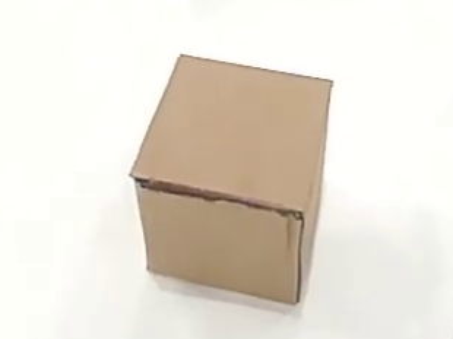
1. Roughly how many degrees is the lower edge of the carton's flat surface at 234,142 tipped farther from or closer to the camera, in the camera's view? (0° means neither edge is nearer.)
37° closer
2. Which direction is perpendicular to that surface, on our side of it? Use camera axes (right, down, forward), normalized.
[-0.01, -0.57, -0.82]
